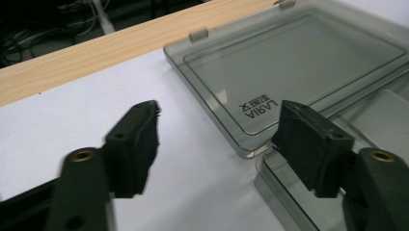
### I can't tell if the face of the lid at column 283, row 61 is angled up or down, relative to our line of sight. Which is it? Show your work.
Normal (right, down, forward): [-0.04, -0.60, -0.80]
Result: up

